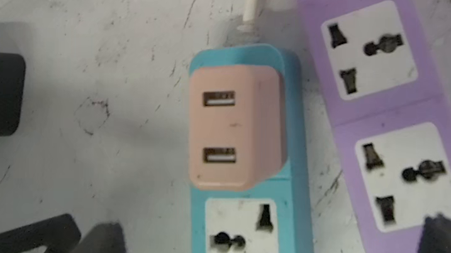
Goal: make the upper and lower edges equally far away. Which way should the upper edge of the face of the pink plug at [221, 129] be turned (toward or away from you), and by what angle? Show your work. Normal (right, down, forward): x=-0.38, y=0.07, z=-0.92
Result: turn it 5° away from me
